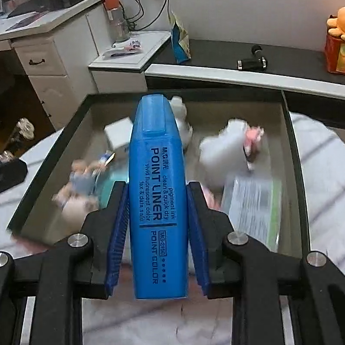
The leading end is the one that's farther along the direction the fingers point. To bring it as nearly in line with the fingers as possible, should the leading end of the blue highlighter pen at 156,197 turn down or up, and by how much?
turn it down by 41°
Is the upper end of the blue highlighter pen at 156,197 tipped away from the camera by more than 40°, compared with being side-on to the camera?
no
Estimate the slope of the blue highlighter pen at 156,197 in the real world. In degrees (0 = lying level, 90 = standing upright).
15°
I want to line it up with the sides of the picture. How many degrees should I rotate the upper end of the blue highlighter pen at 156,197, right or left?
turn it right by 2°
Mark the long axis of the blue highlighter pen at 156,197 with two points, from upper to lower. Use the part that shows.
153,94 and 159,299
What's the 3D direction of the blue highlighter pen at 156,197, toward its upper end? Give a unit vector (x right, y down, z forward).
[-0.05, -0.92, 0.40]
